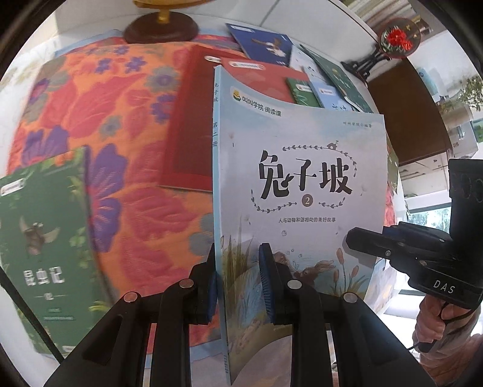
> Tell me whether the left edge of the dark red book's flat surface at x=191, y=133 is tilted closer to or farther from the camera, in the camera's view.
Closer.
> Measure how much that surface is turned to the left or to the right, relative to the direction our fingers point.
Right by 22°.
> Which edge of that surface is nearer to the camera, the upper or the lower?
Lower.
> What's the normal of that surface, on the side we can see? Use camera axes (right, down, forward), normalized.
[0.38, -0.17, -0.91]
